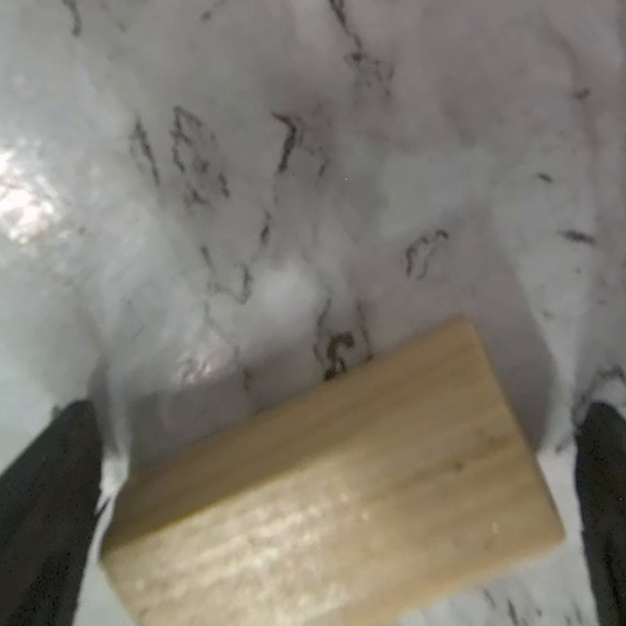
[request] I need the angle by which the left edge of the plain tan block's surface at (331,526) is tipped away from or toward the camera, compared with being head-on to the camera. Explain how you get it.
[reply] Normal (right, down, forward): (-0.05, 0.46, -0.89)
Result: away by 2 degrees
